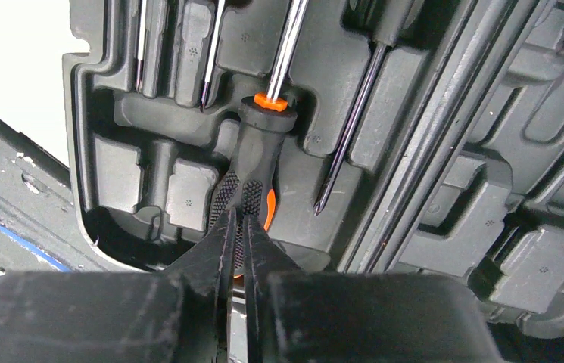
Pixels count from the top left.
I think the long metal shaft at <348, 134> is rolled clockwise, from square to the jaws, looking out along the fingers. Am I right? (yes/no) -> Yes.
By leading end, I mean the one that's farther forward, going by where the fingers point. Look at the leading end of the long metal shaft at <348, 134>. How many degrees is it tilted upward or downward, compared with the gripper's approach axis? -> 71 degrees up.
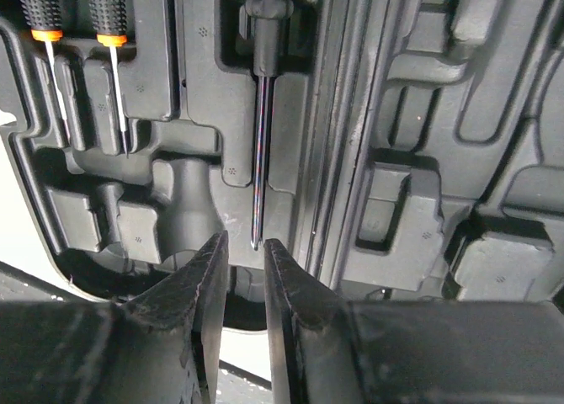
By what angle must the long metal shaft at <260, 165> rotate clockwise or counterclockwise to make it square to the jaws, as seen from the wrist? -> Turn it 2 degrees CCW.
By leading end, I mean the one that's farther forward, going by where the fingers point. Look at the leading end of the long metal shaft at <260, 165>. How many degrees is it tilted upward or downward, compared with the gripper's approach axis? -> 72 degrees up.
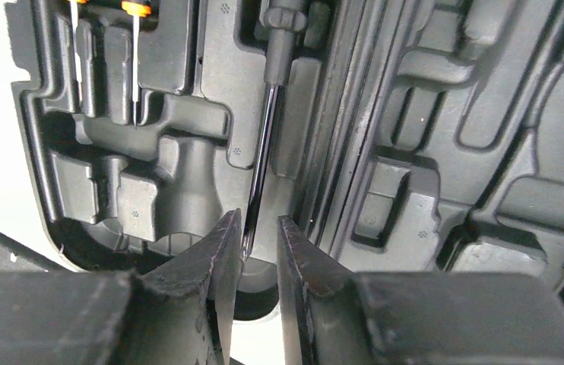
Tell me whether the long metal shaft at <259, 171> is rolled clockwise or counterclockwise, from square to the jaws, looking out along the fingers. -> CW.
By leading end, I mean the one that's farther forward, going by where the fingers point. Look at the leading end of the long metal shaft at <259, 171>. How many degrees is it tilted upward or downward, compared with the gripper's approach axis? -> 60 degrees up.
